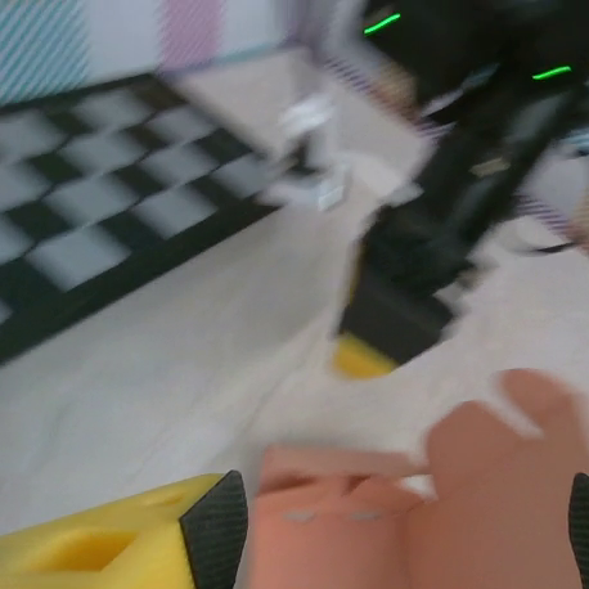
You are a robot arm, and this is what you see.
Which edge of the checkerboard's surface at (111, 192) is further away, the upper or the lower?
the upper edge

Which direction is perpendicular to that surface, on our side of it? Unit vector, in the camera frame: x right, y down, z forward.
[0.20, -0.62, -0.76]

